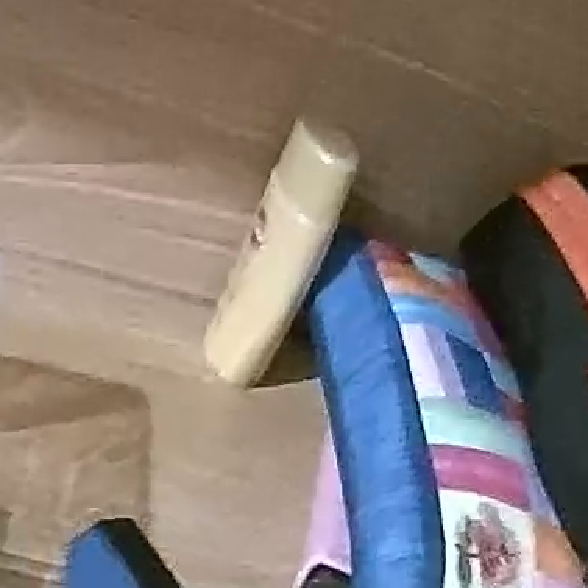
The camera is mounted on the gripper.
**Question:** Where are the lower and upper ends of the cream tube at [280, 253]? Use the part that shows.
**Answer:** [222, 378] and [331, 126]

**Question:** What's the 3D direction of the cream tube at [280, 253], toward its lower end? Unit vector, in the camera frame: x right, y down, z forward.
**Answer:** (-0.39, 0.78, 0.48)

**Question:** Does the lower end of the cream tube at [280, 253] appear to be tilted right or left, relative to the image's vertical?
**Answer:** left

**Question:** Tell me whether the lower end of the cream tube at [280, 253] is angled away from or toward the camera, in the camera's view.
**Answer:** away

